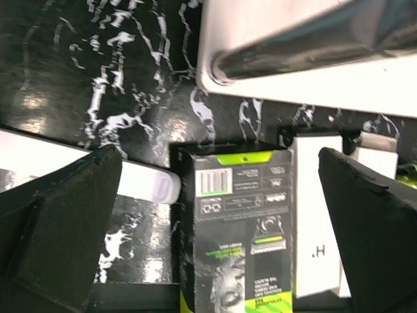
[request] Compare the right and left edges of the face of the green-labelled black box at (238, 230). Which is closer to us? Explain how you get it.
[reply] Normal (right, down, forward): x=0.30, y=0.17, z=-0.94
Result: left
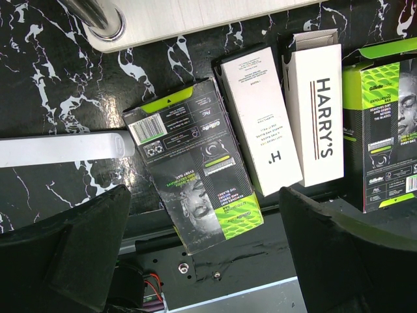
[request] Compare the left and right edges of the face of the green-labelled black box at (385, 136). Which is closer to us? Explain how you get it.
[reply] Normal (right, down, forward): x=0.18, y=0.26, z=-0.95
Result: left
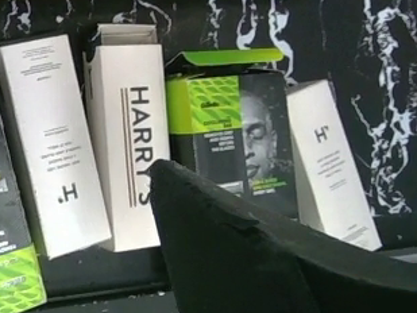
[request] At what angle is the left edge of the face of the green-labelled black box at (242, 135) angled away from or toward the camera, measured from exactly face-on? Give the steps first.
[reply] Normal (right, down, forward): x=0.60, y=0.03, z=-0.80
Result: toward by 40 degrees
